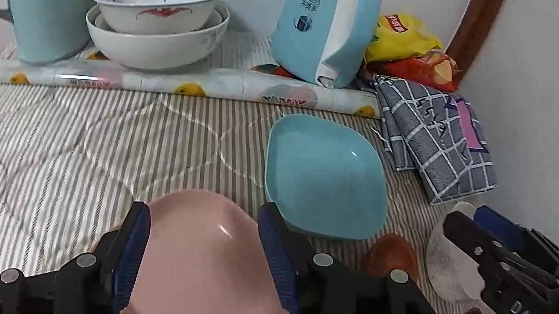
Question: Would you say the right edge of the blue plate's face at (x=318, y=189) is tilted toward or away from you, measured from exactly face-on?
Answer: away from me

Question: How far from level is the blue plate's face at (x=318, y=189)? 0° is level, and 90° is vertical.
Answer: 2 deg

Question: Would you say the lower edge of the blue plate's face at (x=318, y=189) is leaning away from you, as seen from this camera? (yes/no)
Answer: no

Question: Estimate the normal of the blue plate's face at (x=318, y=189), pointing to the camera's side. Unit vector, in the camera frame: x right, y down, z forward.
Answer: [0.30, -0.54, -0.79]

